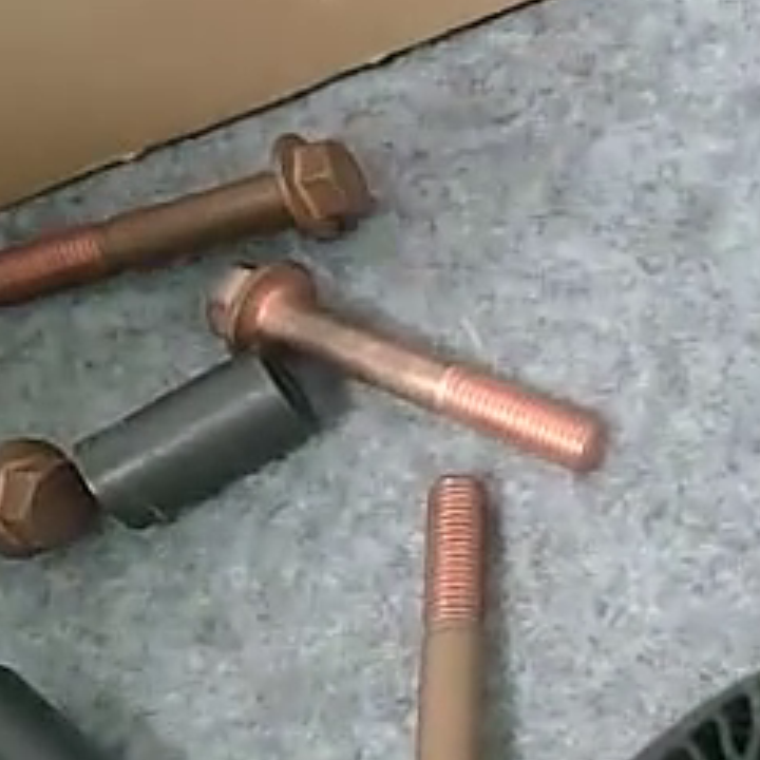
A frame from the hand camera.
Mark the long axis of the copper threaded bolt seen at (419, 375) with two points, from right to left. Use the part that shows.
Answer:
(603, 454) and (216, 286)
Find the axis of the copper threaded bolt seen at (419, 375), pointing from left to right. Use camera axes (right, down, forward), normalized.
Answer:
x=0.78, y=0.37, z=-0.51
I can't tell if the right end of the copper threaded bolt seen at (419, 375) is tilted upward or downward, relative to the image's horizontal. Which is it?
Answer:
downward
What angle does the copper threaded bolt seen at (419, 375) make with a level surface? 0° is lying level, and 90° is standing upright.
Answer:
5°
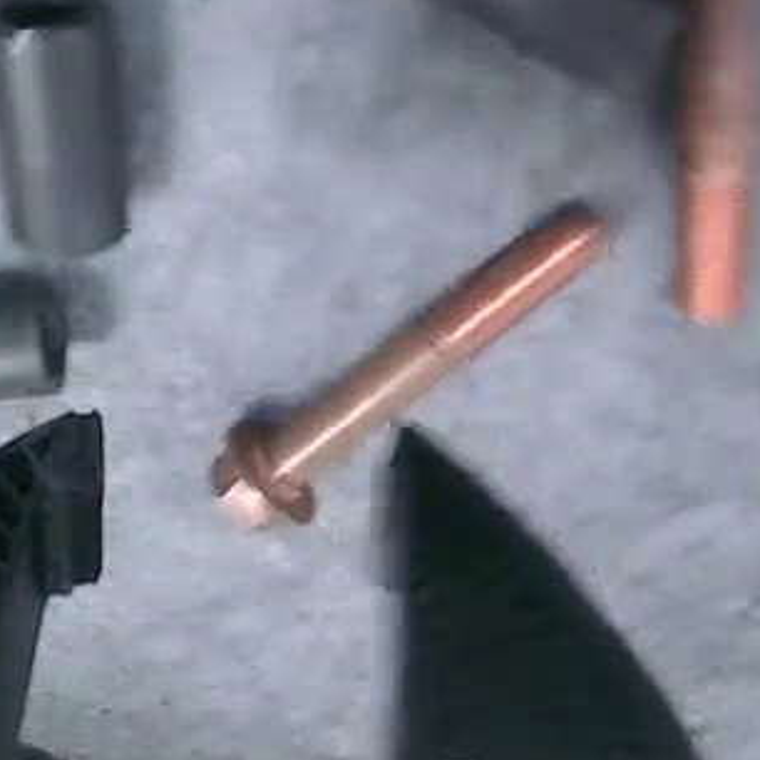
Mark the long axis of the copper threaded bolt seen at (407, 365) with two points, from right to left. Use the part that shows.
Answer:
(597, 214) and (226, 510)
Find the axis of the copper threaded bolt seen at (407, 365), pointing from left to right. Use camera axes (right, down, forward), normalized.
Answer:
x=0.74, y=-0.60, z=-0.32
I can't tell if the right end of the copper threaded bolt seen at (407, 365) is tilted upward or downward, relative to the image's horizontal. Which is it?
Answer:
upward
